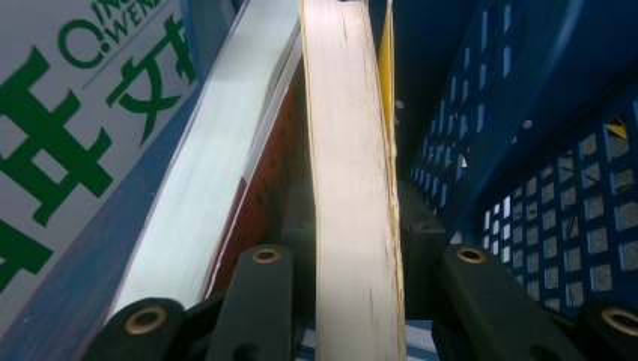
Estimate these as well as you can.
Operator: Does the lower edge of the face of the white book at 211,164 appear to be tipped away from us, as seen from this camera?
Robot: Nope
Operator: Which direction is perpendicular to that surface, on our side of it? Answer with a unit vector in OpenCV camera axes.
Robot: [-0.02, -0.41, -0.91]
